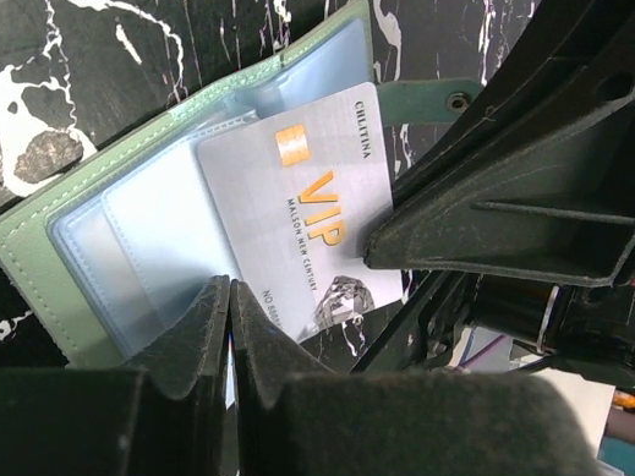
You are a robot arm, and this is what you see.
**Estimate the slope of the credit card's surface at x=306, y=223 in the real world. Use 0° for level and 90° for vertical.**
34°

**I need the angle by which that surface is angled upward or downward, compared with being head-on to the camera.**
27° downward

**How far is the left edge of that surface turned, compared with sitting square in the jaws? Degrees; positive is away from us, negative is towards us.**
-13

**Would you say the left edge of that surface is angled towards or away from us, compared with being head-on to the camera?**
towards us

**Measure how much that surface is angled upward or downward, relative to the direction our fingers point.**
23° upward

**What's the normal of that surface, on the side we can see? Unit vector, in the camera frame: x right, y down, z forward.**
x=0.37, y=0.46, z=-0.81

